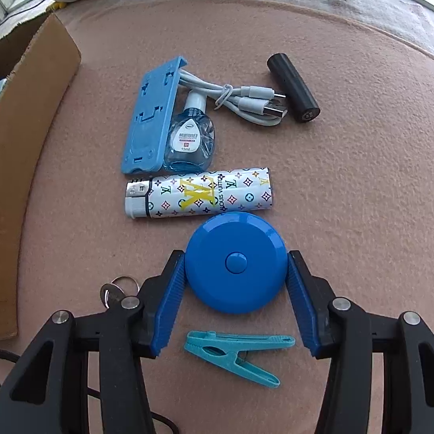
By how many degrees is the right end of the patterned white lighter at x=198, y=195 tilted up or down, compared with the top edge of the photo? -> 5° up
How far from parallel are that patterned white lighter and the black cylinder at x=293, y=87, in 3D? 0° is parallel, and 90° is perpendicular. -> 79°
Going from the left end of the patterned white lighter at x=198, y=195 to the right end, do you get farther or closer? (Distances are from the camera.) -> Closer
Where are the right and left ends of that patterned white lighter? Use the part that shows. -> x=272, y=188 and x=124, y=202
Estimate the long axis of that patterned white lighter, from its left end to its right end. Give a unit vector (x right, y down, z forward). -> [0.99, -0.09, -0.08]
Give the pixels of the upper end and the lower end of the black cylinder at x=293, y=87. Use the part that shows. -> x=275, y=53 and x=309, y=121
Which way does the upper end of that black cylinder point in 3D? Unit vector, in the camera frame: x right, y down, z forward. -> [-0.27, -0.95, 0.16]
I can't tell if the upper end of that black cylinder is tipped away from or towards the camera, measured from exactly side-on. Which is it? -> Away
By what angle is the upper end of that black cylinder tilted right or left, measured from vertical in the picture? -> 27° left
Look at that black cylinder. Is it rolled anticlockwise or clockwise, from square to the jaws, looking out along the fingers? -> Anticlockwise
